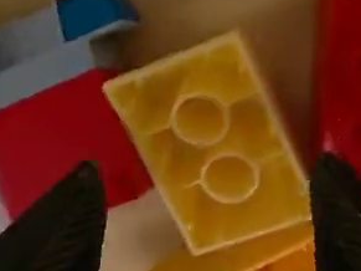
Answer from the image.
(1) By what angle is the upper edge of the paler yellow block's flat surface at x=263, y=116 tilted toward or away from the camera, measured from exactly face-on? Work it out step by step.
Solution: Normal (right, down, forward): x=-0.08, y=0.42, z=-0.90
Result: Toward the camera by 23°
